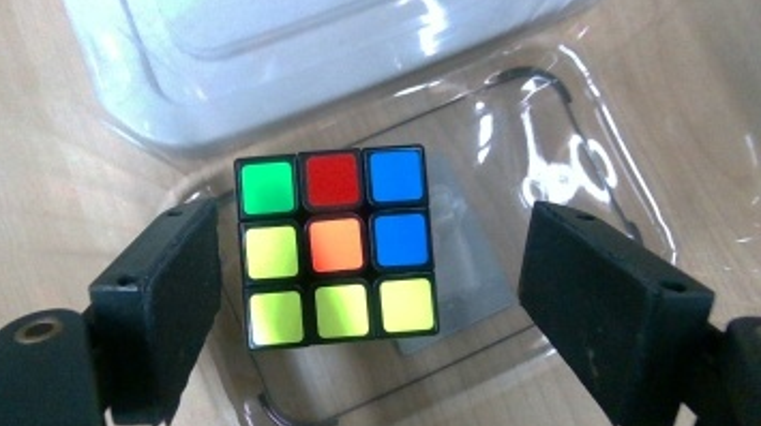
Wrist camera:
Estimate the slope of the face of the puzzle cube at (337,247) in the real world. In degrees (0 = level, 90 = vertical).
1 degree.
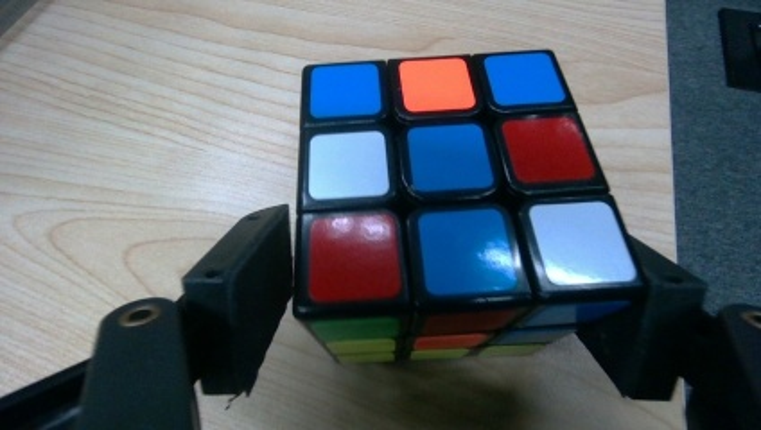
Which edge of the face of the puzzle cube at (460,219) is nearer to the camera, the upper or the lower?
Lower.
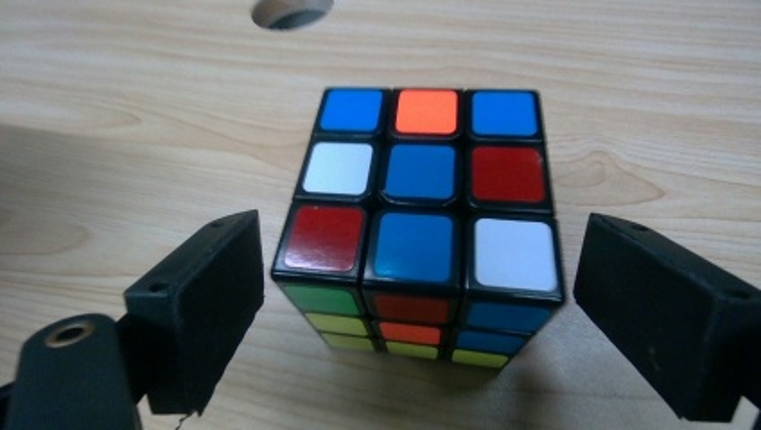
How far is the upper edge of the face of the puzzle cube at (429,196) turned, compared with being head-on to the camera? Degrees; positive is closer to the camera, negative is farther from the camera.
-33
